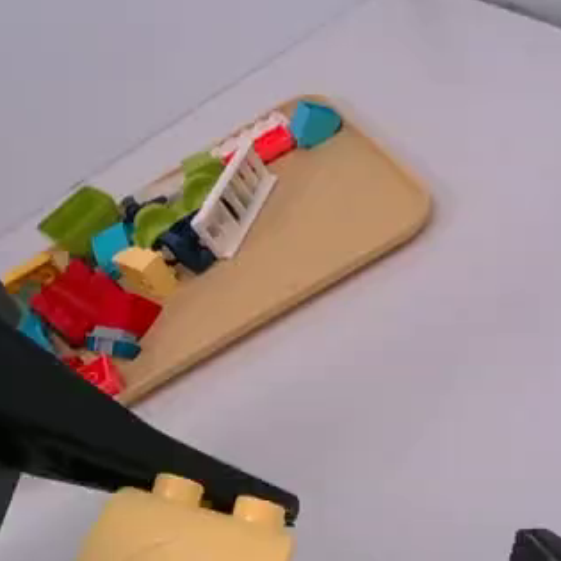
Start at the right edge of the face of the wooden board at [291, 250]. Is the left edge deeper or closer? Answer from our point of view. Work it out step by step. Normal (right, down, forward): x=-0.42, y=-0.69, z=-0.59
Result: Deeper
